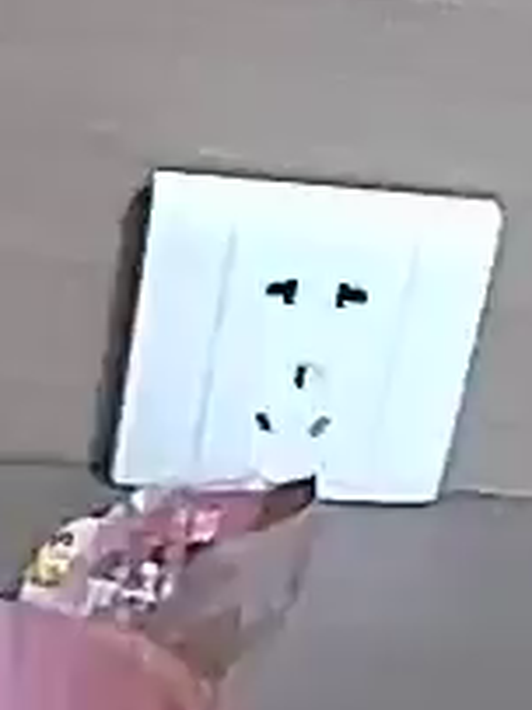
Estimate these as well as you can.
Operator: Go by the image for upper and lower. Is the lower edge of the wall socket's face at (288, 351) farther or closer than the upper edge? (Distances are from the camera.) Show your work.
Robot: Normal (right, down, forward): (0.11, 0.47, -0.87)
Result: Farther
